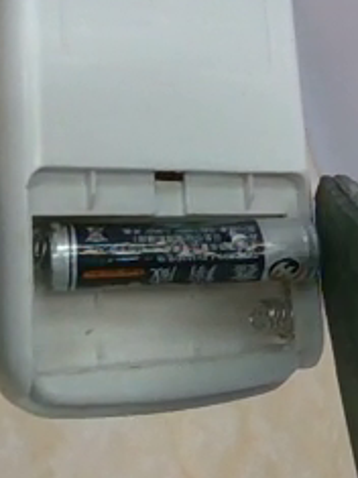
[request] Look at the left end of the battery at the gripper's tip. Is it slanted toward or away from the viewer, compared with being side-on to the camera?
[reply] toward
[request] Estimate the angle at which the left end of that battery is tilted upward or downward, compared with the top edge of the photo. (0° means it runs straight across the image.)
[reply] 1° up
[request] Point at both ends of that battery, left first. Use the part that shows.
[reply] (x=34, y=250) and (x=316, y=253)
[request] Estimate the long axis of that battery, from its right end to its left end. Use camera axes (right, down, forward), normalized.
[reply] (-0.90, -0.01, -0.44)
